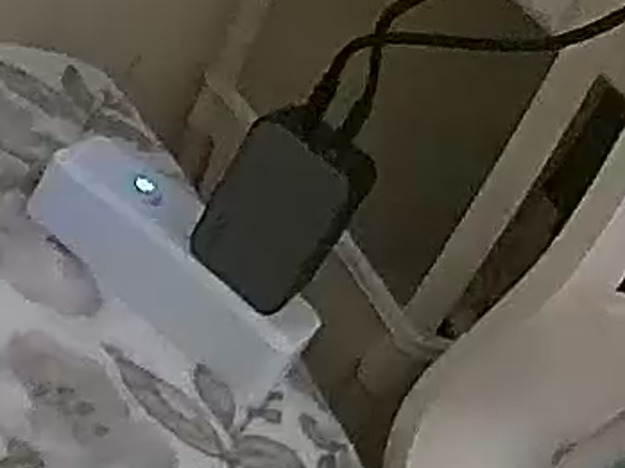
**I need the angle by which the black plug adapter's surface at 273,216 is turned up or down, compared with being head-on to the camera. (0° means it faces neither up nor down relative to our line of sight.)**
Down by 16°.

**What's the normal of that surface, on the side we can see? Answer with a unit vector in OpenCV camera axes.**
(-0.27, 0.28, -0.92)

